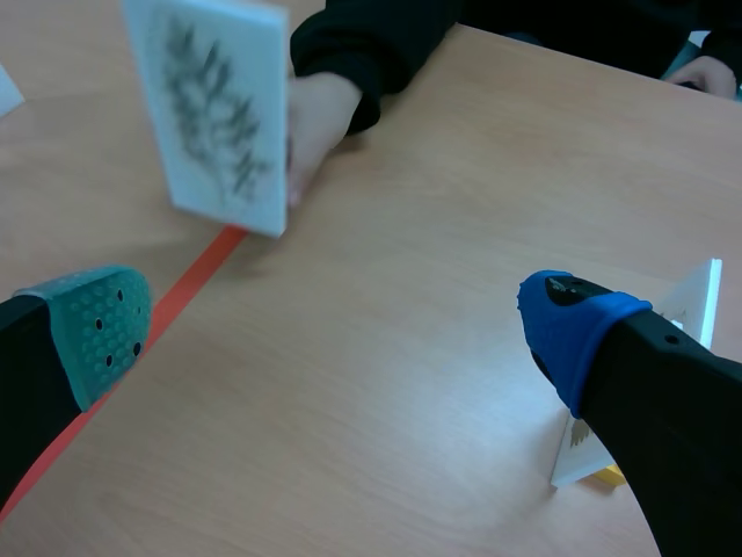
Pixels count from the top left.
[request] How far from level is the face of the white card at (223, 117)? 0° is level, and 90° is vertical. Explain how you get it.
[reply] Normal (right, down, forward): (-0.22, 0.67, -0.71)
Up: (0.03, -0.54, -0.84)
Result: 77°
